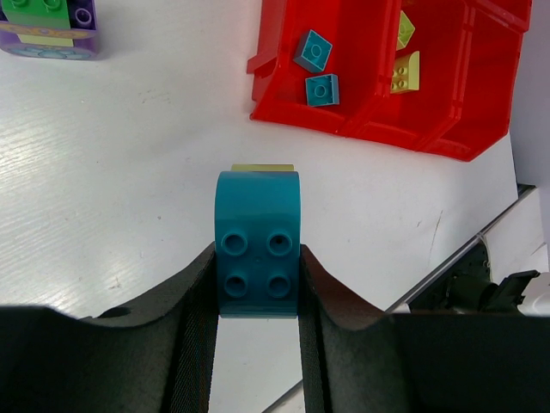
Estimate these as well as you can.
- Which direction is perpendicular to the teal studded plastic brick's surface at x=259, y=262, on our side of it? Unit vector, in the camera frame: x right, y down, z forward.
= x=0.00, y=0.20, z=-0.98
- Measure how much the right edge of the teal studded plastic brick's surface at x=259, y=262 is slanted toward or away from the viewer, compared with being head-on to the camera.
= Toward by 2 deg.
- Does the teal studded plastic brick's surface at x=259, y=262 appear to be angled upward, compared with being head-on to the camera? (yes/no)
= No.
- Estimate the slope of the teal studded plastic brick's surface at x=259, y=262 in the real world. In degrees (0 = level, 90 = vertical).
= 28 deg.
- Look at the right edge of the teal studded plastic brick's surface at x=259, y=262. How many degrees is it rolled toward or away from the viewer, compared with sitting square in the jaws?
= Away by 1 deg.
